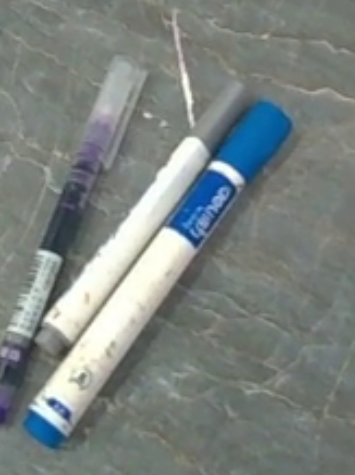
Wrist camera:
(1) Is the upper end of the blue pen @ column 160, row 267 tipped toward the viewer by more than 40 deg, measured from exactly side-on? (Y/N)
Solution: N
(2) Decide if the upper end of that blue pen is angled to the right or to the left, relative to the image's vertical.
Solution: Right
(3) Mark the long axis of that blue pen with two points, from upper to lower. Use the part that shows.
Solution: column 277, row 107 and column 35, row 438
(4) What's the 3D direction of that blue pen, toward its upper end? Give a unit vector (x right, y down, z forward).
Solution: (0.57, -0.76, 0.31)
